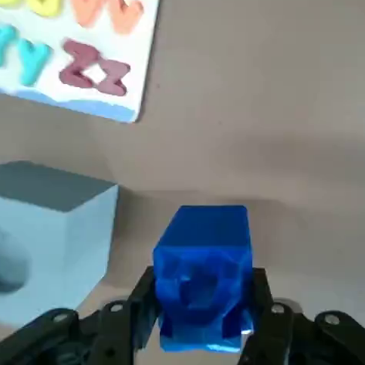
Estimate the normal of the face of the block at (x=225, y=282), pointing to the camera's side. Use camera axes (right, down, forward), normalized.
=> (-0.08, -0.02, -1.00)
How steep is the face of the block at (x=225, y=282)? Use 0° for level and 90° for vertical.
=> 15°
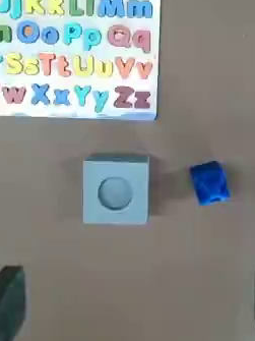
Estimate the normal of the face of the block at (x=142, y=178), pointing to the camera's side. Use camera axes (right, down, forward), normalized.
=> (-0.09, 0.21, -0.97)
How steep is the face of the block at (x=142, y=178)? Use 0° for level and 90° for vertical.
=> 1°
